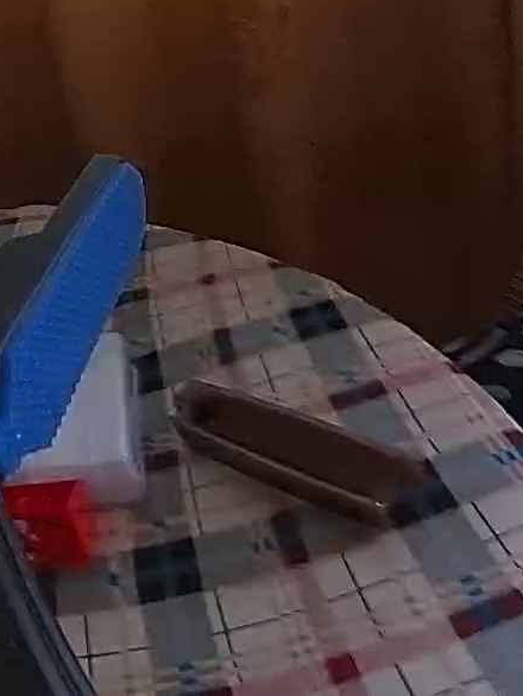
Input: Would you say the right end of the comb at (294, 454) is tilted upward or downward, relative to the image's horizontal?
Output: downward
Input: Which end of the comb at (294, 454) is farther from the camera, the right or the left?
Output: the left end
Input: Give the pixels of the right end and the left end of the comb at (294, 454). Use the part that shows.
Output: (420, 501) and (173, 397)
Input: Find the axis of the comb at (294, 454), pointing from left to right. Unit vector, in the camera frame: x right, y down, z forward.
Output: (0.71, 0.26, -0.65)
